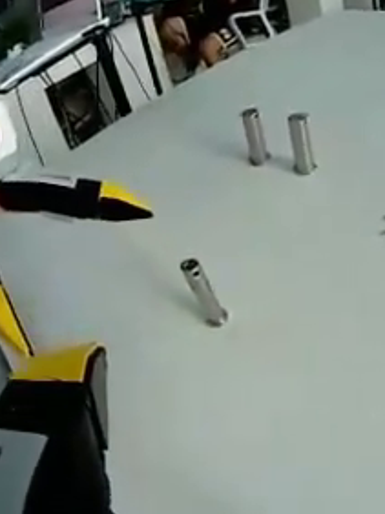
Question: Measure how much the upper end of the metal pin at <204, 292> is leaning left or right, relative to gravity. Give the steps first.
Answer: Ends: upper <187, 259>; lower <221, 325>
Axis, lower to upper (right, down, forward): [-0.31, -0.68, -0.66]
Up: [-0.31, -0.69, -0.65]
Result: 0°

